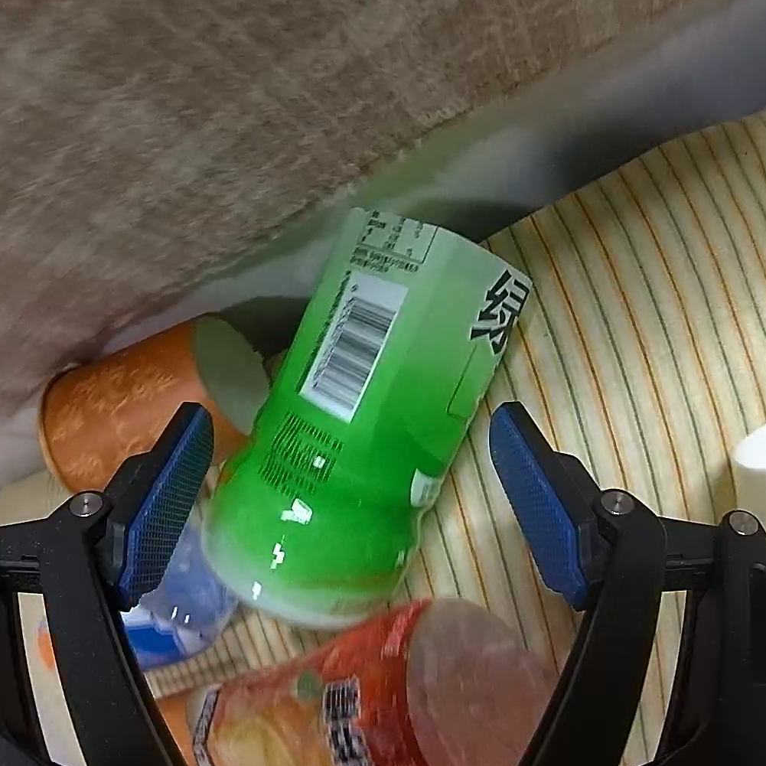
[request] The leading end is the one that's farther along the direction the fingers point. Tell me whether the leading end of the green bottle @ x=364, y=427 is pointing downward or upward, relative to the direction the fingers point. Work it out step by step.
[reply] Ends: upper x=447, y=230; lower x=273, y=617
Axis, lower to upper (right, down, forward): [0.40, -0.92, -0.03]
Fingers: [-0.06, -0.45, 0.89]
Result: upward
